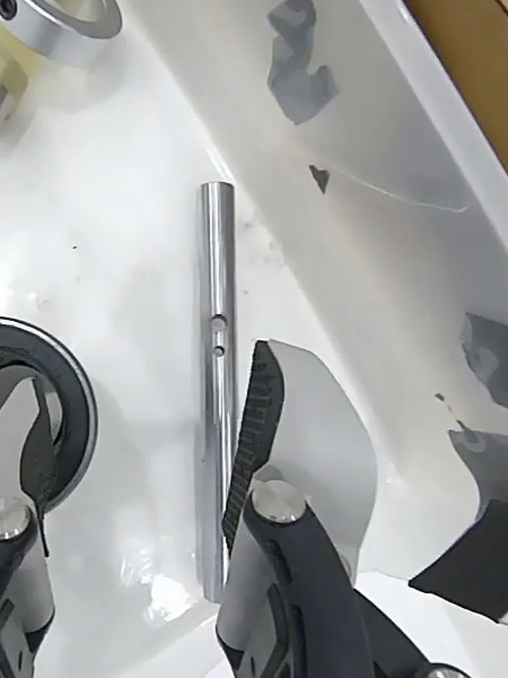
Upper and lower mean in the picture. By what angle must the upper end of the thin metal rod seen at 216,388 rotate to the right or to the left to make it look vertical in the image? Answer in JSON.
{"turn": "left", "degrees": 1}

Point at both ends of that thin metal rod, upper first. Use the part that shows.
218,181 and 211,600

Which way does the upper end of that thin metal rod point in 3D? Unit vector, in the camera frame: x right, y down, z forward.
[0.01, -1.00, 0.06]

